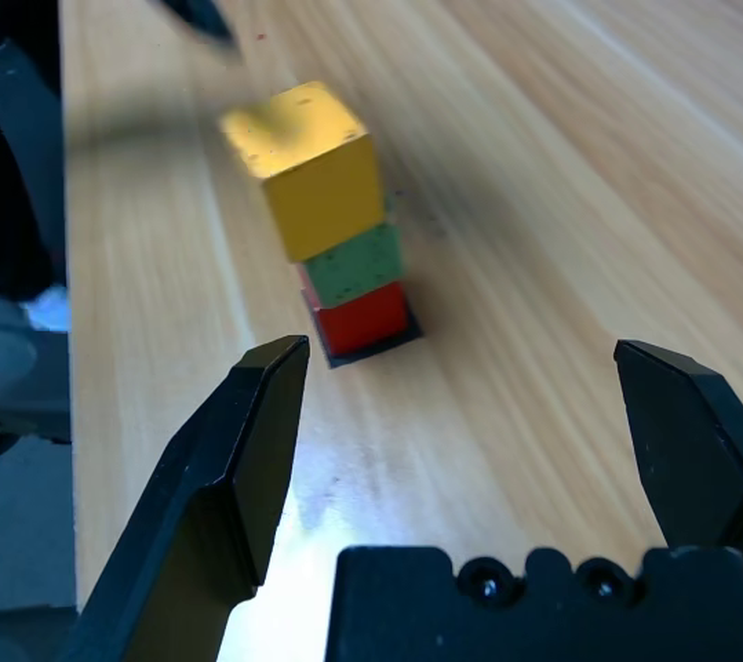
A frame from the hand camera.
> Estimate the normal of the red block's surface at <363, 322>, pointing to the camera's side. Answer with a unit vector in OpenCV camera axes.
(0.34, 0.73, -0.59)
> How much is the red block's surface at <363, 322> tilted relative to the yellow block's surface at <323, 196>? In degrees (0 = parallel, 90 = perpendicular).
5 degrees.
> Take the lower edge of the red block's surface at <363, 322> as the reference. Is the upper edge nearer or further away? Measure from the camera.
Nearer.
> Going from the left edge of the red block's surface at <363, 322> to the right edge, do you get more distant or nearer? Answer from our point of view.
More distant.
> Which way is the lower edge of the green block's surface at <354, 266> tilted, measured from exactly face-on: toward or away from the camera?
Away.
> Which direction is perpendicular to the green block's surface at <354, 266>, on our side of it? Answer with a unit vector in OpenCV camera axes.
(0.34, 0.72, -0.60)
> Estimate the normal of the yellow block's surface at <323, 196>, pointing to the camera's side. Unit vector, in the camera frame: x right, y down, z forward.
(0.41, 0.69, -0.59)
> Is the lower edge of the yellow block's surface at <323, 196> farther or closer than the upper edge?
Farther.
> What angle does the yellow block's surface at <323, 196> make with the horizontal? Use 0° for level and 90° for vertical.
89 degrees.
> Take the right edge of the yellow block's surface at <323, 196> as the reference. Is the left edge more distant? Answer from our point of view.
Nope.
